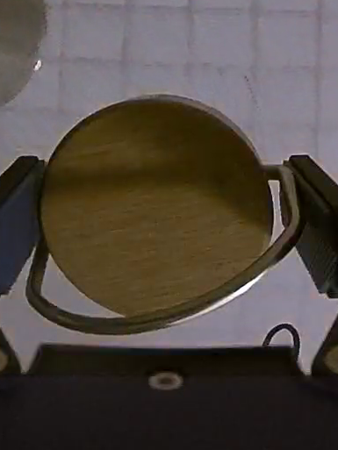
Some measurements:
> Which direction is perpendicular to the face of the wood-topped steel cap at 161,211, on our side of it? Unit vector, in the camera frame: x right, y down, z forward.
[-0.03, 0.19, -0.98]
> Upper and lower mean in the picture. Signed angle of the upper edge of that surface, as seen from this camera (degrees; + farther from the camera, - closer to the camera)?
-10
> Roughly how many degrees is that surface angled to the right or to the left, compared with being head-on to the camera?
Left by 2°.
